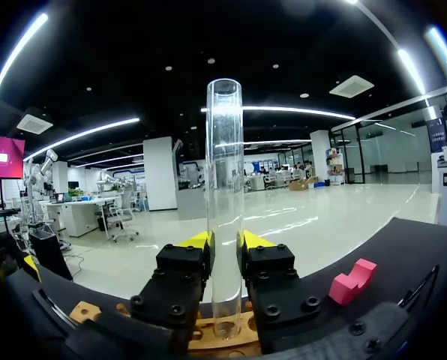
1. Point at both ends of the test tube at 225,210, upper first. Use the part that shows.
224,79 and 229,339
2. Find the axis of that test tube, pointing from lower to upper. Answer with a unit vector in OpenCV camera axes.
x=-0.01, y=-1.00, z=0.02
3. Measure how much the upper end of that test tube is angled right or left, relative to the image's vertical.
left by 1°
